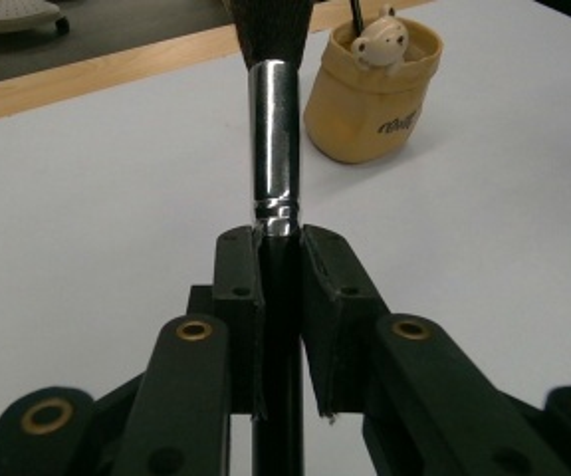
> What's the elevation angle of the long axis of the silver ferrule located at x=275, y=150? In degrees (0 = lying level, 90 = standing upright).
31 degrees
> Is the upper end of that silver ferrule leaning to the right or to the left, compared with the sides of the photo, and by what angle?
1 degree left
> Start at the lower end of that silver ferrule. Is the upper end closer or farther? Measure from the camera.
farther
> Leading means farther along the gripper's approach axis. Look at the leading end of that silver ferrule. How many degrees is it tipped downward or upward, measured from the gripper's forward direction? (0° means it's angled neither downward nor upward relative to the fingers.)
63 degrees up
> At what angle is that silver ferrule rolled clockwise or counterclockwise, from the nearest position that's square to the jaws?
0 degrees
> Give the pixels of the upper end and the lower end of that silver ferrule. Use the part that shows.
x=274, y=60 and x=276, y=235
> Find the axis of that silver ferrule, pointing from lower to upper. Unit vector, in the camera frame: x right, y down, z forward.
(-0.01, -0.99, 0.14)
